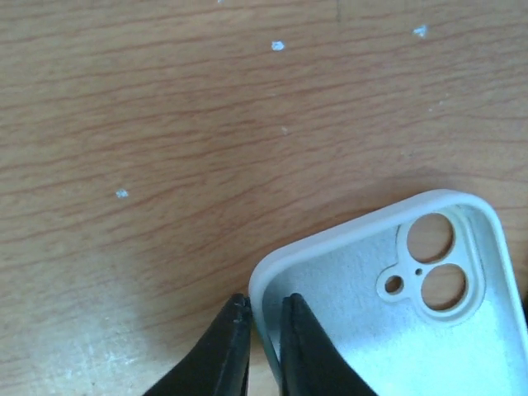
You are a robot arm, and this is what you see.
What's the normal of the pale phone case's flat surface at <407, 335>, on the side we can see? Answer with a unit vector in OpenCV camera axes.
x=0.13, y=0.17, z=-0.98
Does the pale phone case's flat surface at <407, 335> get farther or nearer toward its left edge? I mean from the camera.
Nearer.
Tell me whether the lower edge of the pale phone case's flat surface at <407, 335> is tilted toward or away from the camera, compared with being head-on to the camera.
Away.
